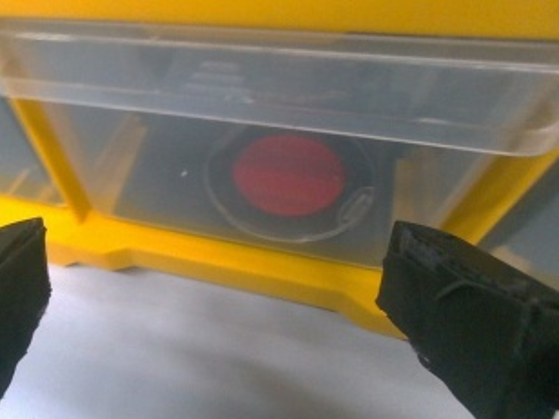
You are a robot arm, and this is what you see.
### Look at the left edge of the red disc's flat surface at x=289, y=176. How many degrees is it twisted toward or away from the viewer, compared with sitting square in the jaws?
16° away from the viewer

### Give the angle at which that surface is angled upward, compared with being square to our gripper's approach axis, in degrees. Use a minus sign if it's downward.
-40

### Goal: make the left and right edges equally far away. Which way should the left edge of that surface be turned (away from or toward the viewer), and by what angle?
turn it 9° toward the viewer

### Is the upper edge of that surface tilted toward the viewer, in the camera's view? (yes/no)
yes

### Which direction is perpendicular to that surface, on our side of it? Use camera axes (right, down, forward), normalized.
x=-0.13, y=0.79, z=-0.60

